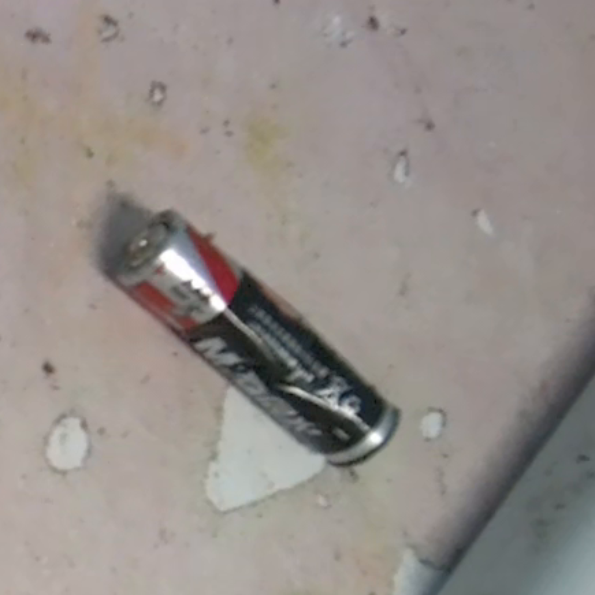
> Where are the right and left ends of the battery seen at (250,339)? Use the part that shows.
(374,452) and (135,235)
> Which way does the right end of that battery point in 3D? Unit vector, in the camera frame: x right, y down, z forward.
(0.60, 0.61, 0.51)
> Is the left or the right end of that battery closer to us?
left
